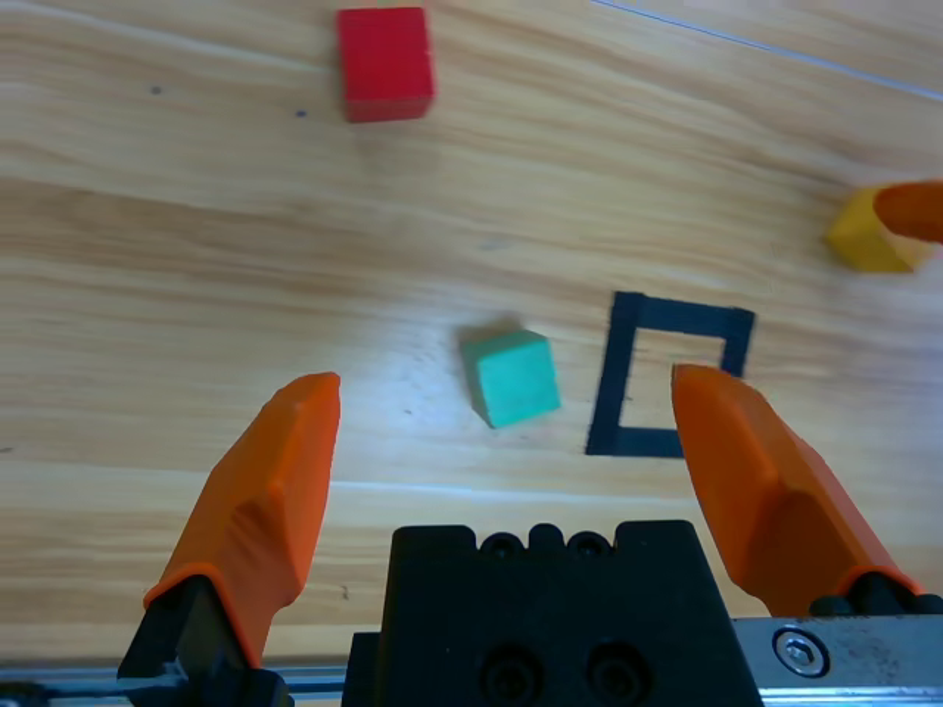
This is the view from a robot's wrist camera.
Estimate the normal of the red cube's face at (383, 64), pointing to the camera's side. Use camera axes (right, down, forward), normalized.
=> (0.21, 0.18, -0.96)
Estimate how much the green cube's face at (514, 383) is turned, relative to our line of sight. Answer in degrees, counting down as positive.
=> 13
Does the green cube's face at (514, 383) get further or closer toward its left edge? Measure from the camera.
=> closer
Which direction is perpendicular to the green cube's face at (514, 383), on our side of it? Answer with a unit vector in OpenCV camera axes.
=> (0.22, 0.17, -0.96)
